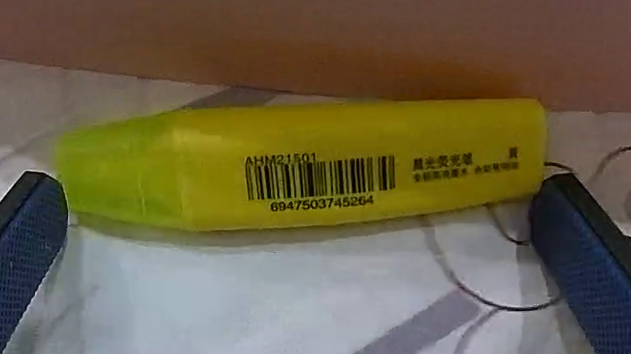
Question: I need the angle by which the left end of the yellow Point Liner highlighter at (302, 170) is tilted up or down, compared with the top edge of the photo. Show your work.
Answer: Ends: left (56, 181); right (547, 138)
Result: down by 5 degrees

